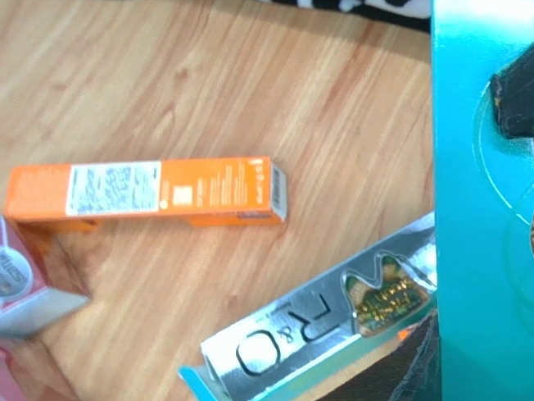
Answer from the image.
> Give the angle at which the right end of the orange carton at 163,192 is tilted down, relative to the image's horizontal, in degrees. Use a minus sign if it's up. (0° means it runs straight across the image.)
-2
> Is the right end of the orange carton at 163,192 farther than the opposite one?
no
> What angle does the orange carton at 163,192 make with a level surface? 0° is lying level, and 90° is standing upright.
1 deg
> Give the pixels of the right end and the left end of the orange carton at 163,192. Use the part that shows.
287,188 and 2,197
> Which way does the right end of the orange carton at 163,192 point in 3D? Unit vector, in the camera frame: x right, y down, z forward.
x=0.94, y=-0.06, z=-0.32
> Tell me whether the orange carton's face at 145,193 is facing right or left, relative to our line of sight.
left
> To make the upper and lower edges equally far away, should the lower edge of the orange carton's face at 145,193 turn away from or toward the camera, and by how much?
turn it 21 deg away from the camera
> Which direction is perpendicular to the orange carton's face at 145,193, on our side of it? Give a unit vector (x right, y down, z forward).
x=-0.33, y=-0.32, z=-0.89
